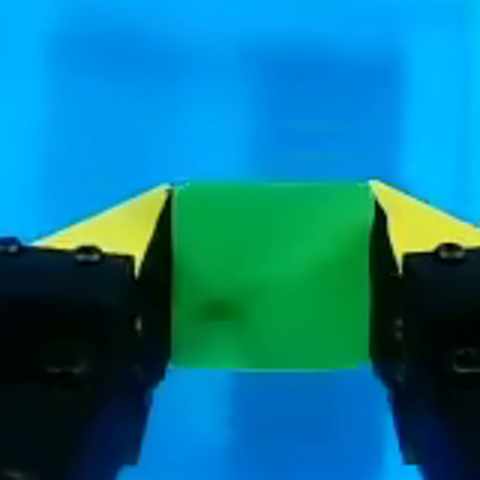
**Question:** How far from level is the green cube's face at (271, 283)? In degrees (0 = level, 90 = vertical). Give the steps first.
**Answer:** Normal (right, down, forward): [-0.05, 0.17, -0.98]
Up: [0.02, 0.06, -1.00]
Result: 7 degrees

